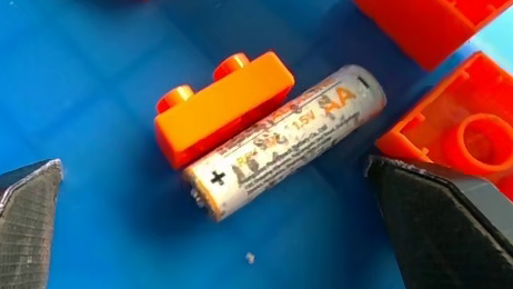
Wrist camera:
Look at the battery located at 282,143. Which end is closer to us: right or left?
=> The left end.
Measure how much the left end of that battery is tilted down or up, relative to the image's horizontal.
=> Down by 34°.
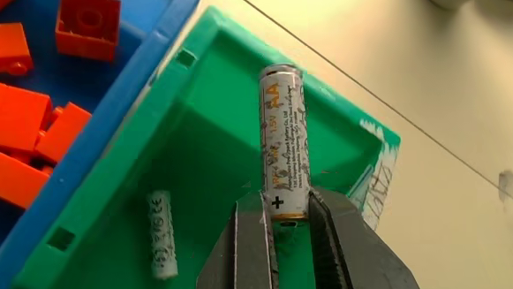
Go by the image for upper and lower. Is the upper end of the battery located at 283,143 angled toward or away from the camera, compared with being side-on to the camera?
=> Away from the camera.
